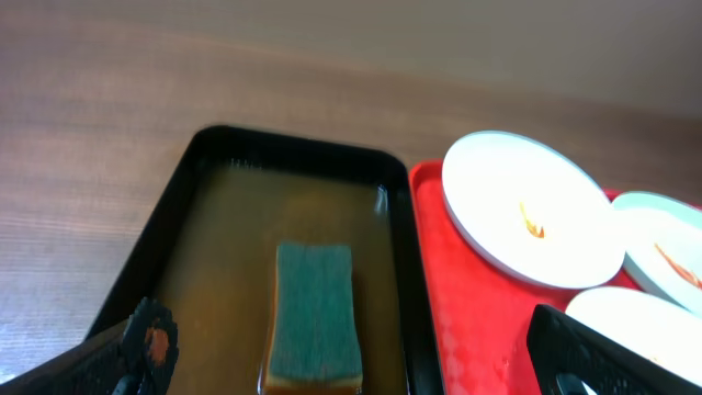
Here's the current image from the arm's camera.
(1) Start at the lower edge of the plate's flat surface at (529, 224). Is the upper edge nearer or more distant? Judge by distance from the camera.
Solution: More distant
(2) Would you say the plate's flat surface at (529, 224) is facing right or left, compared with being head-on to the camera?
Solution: Right
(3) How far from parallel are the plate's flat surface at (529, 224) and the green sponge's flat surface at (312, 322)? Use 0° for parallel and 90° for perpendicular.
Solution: 4°
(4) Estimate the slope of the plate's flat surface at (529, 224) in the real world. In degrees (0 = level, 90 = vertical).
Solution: 4°
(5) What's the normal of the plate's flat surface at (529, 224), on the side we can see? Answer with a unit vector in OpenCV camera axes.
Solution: (0.18, -0.66, -0.73)
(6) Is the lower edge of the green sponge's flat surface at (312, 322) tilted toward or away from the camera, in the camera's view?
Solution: Toward
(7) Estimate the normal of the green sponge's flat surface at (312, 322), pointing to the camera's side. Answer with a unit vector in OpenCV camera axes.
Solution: (0.19, -0.70, -0.69)
